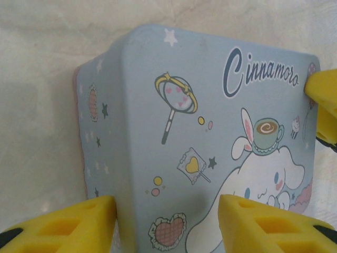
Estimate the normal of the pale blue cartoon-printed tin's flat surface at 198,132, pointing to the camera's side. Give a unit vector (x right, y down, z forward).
(0.60, 0.07, -0.80)
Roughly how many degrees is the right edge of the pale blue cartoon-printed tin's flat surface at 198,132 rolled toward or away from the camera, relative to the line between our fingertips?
36° away
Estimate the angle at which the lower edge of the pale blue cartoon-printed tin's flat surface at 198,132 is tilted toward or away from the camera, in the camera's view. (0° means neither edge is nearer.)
8° away
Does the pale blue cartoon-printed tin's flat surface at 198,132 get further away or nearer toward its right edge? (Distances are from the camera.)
further away
